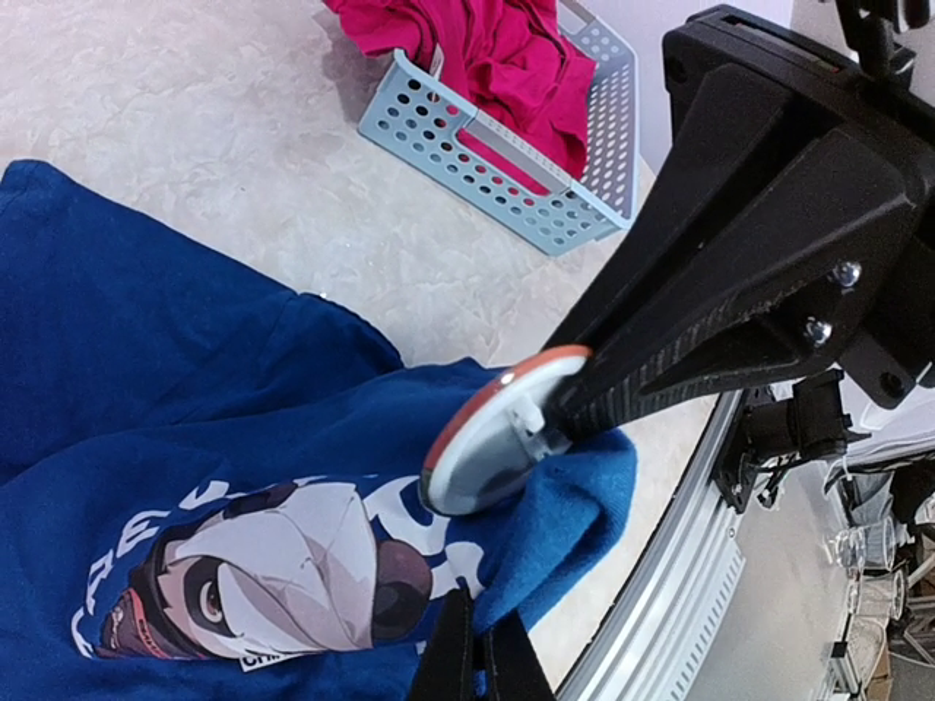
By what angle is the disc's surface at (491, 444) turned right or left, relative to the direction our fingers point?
29 deg right
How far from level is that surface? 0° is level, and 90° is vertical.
49 deg
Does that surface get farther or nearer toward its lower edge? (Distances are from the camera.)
farther
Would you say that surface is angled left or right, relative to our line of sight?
right
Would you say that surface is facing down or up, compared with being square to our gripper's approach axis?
down
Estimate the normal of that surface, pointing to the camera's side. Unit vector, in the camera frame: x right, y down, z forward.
x=0.48, y=0.55, z=-0.69
